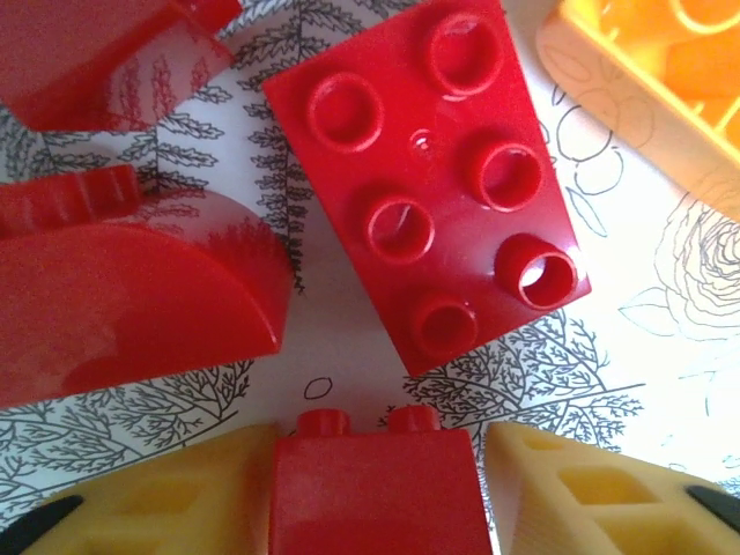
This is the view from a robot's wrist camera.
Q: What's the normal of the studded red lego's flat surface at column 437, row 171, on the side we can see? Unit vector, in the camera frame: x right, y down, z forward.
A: x=0.07, y=0.29, z=-0.96
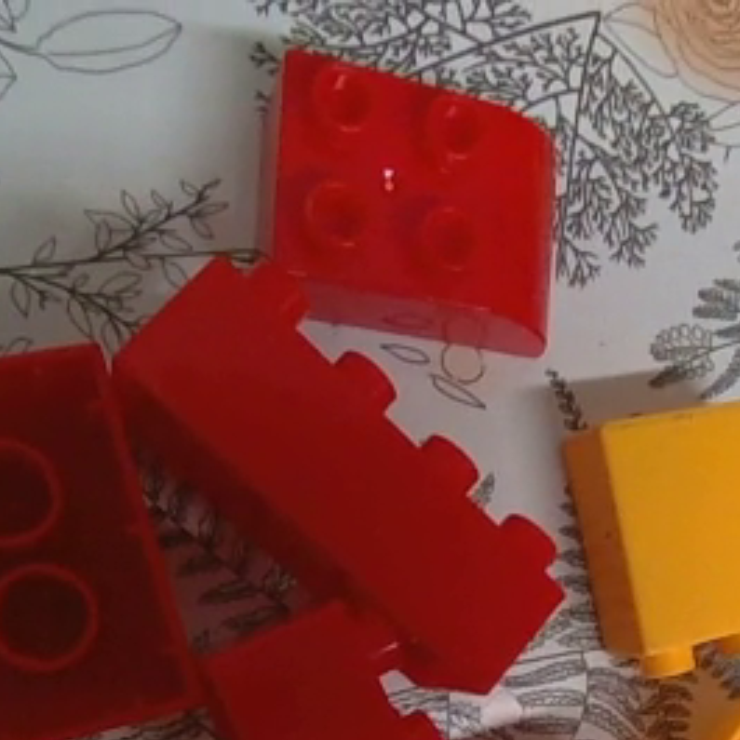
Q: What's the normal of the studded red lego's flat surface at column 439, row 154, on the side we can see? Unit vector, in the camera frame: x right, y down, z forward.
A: x=0.35, y=-0.17, z=-0.92
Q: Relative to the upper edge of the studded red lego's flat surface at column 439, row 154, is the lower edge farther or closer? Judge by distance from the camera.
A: closer
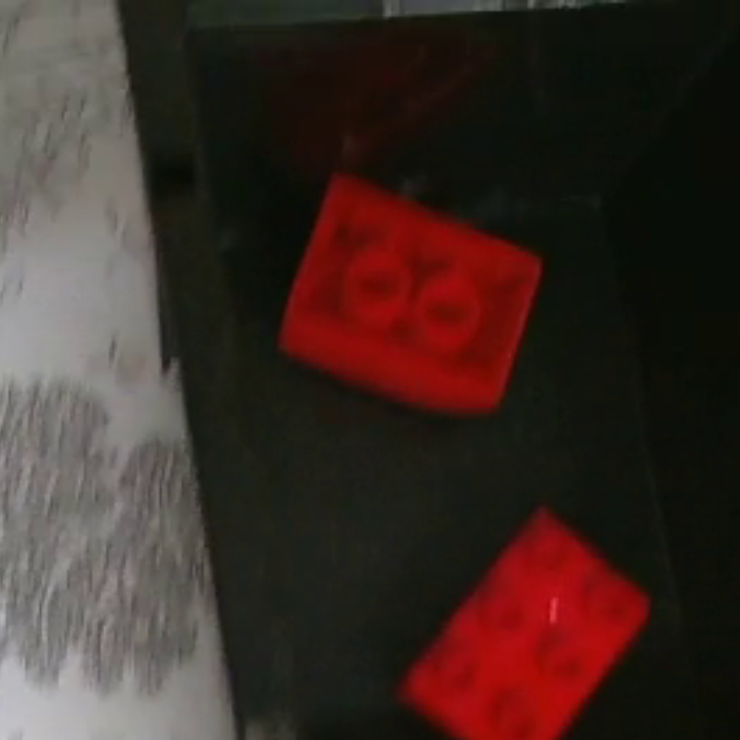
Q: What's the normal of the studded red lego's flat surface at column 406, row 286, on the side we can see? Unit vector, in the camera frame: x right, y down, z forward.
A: x=0.16, y=-0.15, z=-0.98
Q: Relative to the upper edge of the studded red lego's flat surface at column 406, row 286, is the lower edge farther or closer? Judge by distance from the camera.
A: closer
